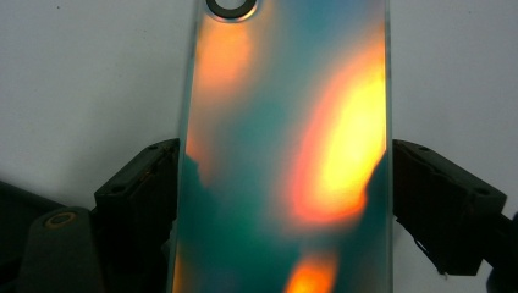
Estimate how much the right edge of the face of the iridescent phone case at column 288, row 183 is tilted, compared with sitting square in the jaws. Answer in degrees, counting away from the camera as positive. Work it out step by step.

Normal (right, down, forward): (-0.03, -0.15, -0.99)
Line between the fingertips: (1.00, 0.00, 0.00)
Result: -2

